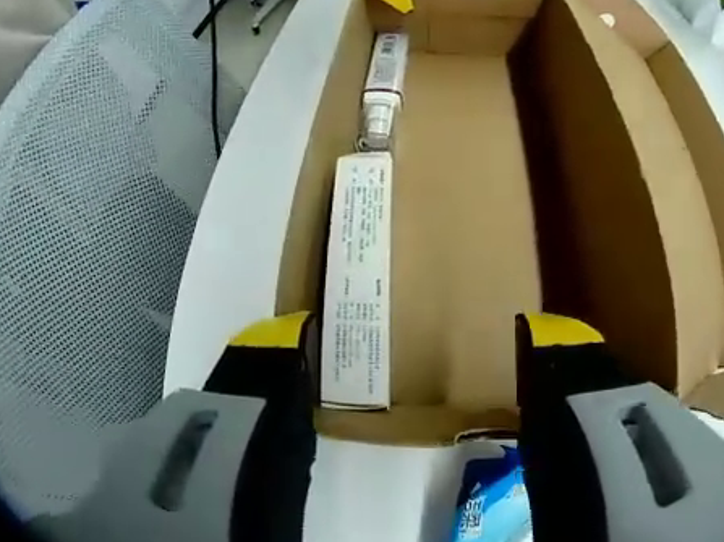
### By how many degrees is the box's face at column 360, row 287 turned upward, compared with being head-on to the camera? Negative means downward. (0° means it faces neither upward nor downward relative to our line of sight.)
12

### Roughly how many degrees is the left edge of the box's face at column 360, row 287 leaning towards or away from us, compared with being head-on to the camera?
away from us by 8 degrees

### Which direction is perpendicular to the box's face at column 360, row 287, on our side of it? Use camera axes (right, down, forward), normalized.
(-0.12, -0.25, -0.96)

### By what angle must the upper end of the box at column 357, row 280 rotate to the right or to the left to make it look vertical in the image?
turn it to the left by 3 degrees

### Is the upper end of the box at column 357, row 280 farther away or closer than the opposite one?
farther away

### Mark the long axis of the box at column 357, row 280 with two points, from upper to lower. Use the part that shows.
column 367, row 151 and column 352, row 408

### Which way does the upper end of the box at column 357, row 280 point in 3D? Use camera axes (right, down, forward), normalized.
(0.06, -0.97, 0.25)

